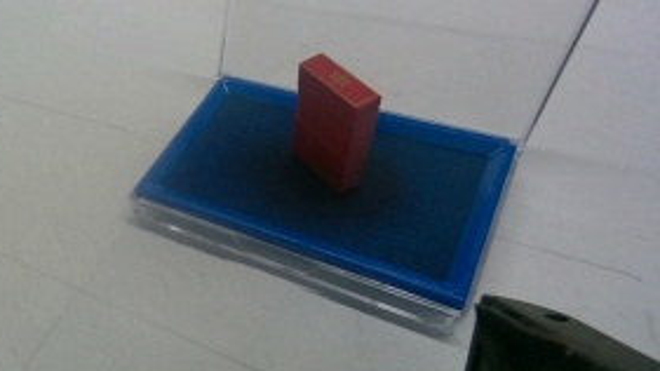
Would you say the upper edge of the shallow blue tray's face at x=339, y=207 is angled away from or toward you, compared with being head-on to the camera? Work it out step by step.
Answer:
Normal (right, down, forward): [0.11, -0.69, -0.72]
Result: Away from me
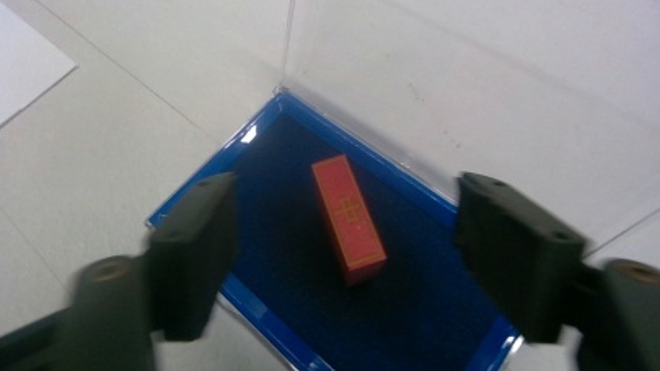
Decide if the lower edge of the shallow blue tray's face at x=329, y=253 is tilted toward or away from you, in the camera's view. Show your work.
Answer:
Normal (right, down, forward): [-0.02, -0.39, -0.92]
Result: Toward me
